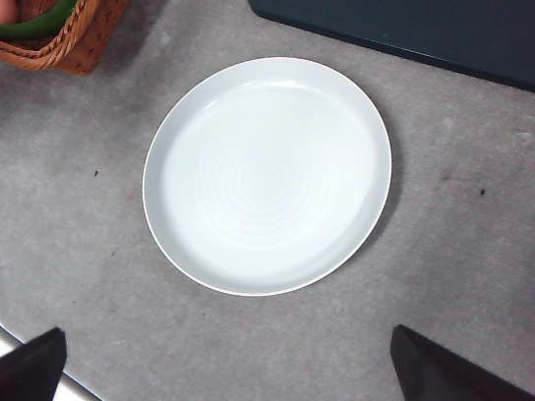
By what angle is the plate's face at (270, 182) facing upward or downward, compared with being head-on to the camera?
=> 21 degrees upward
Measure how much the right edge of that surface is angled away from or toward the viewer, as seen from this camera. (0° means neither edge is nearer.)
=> 13 degrees toward the viewer
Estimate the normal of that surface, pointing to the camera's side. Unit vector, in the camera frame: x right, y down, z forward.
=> x=-0.21, y=-0.31, z=-0.93
